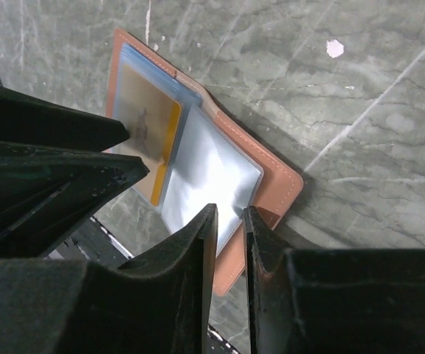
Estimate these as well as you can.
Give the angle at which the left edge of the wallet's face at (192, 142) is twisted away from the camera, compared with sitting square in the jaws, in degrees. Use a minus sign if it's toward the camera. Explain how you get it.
Normal (right, down, forward): (-0.65, 0.27, -0.71)
Line between the fingertips: (1.00, 0.01, -0.10)
Result: 35
